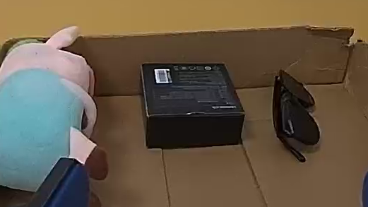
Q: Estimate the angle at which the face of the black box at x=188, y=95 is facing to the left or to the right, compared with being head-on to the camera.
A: 8° right
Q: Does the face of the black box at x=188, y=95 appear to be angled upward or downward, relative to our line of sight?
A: up
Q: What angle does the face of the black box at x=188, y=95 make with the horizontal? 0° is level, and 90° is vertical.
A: 2°
